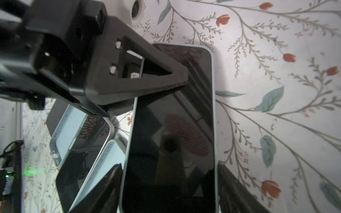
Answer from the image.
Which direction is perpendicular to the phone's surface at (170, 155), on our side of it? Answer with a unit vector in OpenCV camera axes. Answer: (0.06, -0.36, -0.93)
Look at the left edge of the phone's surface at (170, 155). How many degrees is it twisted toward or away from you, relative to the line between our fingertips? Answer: 2° toward
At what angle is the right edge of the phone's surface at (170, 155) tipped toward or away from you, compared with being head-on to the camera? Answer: 3° away
